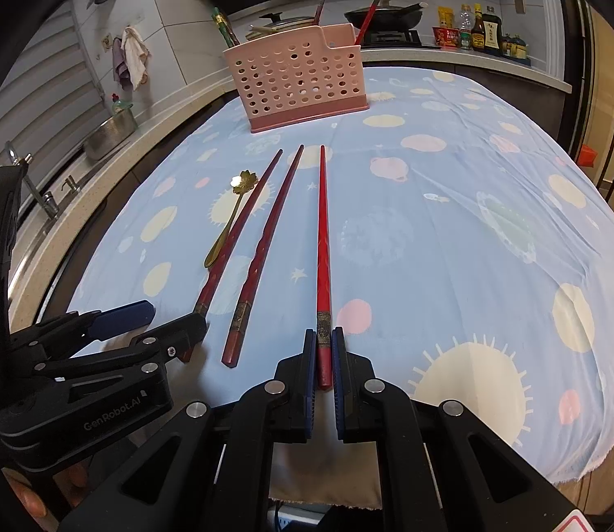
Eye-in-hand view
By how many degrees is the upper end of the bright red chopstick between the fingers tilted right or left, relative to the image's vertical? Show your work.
Ends: upper 322,145; lower 324,391
Result: 1° left.
